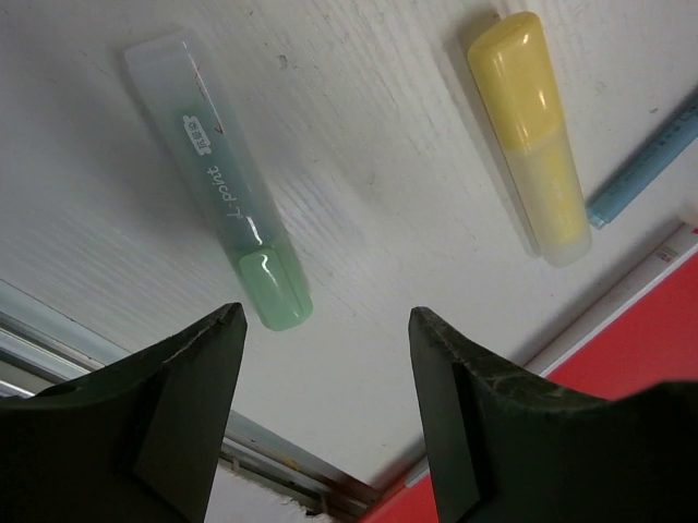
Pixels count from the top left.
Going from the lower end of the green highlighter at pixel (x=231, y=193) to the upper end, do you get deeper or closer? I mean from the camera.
Closer.
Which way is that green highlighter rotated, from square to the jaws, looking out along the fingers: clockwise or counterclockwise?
Counterclockwise.
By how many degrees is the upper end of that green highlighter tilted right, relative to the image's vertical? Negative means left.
-27
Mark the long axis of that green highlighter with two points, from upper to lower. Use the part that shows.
(x=153, y=39) and (x=298, y=324)
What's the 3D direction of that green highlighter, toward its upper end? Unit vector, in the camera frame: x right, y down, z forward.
[-0.29, -0.77, -0.57]
